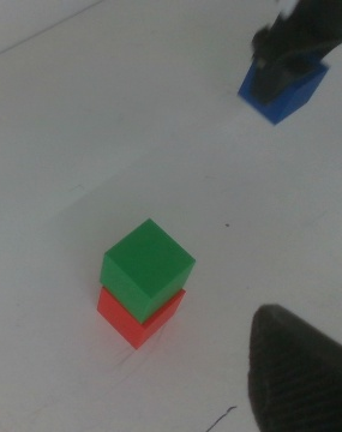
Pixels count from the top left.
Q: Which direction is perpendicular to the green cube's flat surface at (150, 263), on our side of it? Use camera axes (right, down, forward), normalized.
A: [0.14, -0.40, -0.91]
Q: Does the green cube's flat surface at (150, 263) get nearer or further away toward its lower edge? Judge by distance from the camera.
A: nearer
